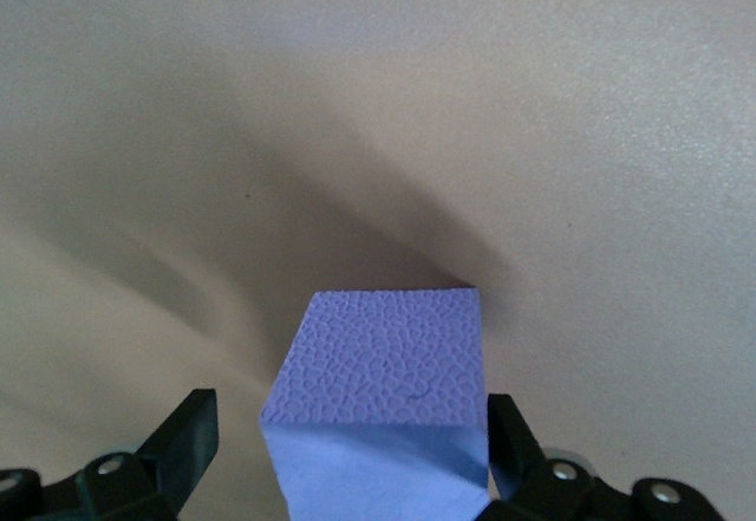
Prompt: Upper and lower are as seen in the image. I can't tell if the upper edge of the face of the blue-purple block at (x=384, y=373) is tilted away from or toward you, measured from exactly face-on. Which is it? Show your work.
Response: Normal (right, down, forward): [-0.12, -0.86, -0.50]
Result: away from me

